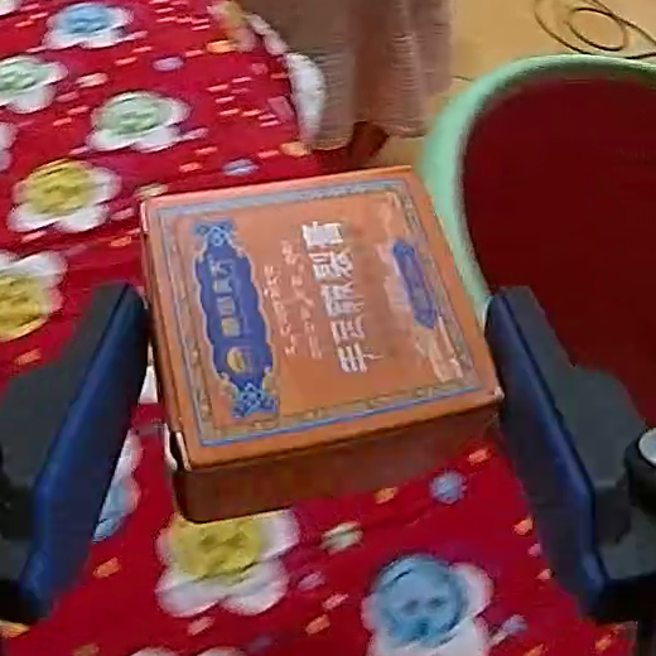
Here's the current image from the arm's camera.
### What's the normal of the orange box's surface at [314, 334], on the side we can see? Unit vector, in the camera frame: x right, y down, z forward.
x=0.11, y=-0.43, z=-0.89

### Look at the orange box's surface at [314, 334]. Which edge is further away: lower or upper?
Upper.

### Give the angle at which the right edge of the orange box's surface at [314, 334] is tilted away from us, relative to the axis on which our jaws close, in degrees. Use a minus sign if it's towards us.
5

